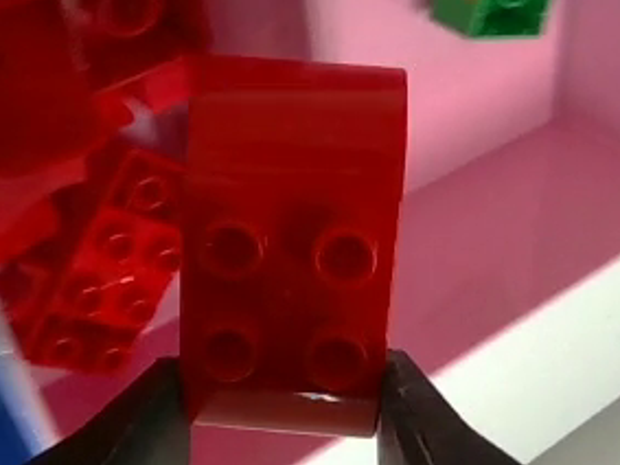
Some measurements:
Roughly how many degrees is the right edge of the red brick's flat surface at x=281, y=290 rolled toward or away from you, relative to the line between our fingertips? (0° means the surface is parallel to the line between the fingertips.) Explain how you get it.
Normal (right, down, forward): (-0.04, 0.23, -0.97)
Line between the fingertips: (1.00, -0.01, -0.01)
Result: toward me by 2°
